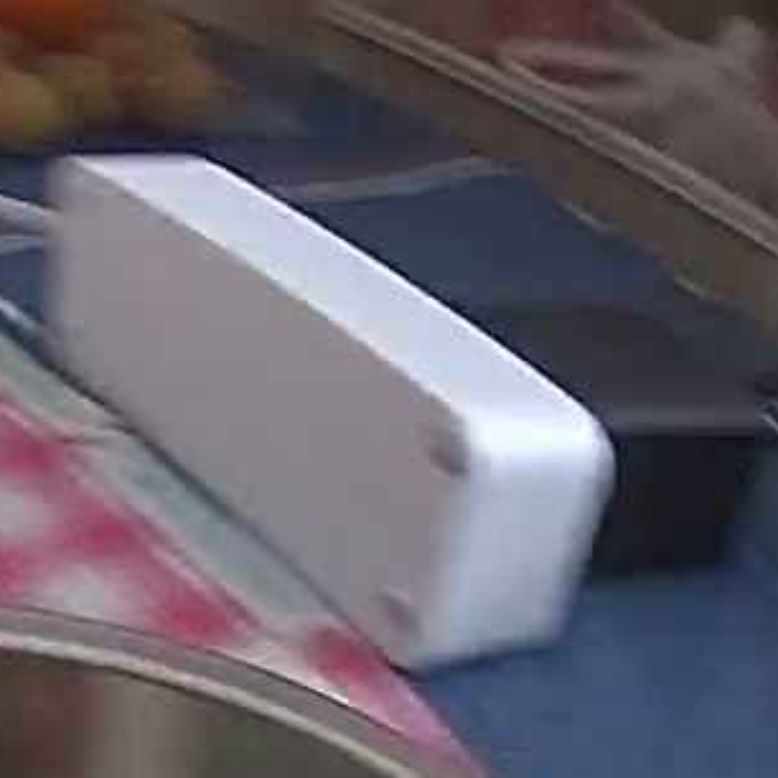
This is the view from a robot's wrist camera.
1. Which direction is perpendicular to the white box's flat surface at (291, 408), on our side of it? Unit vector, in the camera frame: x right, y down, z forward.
(-0.75, 0.09, -0.66)
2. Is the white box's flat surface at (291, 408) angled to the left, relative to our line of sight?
yes
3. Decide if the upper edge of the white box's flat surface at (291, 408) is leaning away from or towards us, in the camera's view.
towards us
